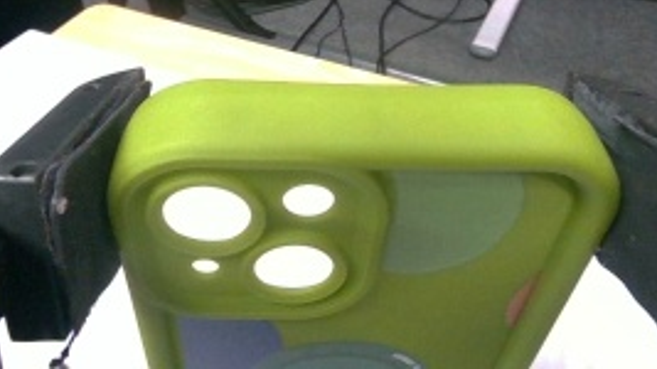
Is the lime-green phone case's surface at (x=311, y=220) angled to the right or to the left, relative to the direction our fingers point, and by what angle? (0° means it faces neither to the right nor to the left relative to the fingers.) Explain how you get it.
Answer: Normal (right, down, forward): [0.08, 0.68, -0.73]
Fingers: [-0.06, -0.50, 0.87]
Result: 2° right
